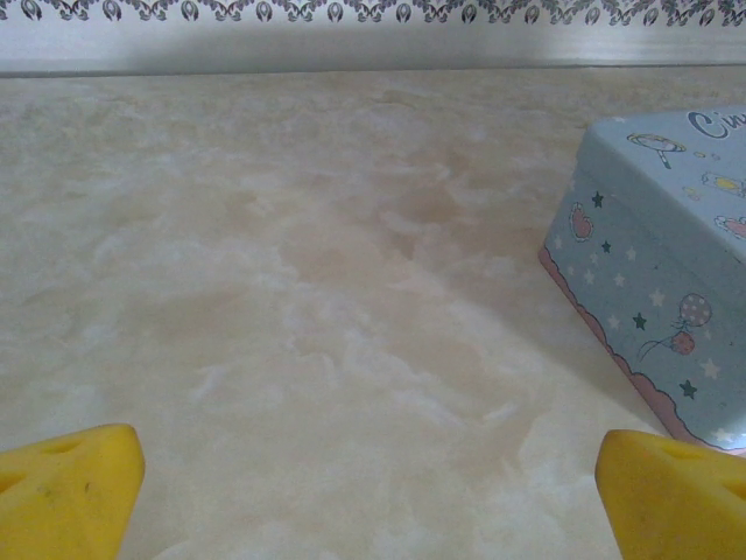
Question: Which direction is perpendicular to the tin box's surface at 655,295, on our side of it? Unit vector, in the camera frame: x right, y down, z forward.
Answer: x=-0.96, y=0.19, z=-0.21

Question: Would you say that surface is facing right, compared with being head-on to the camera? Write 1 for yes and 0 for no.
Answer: 0

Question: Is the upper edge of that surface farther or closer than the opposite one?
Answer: Closer.

